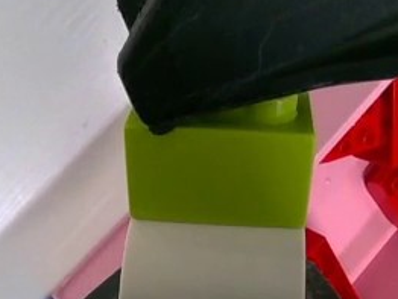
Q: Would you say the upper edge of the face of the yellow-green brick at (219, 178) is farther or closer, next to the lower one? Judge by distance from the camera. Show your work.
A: Normal (right, down, forward): x=-0.06, y=0.45, z=-0.89
Result: closer
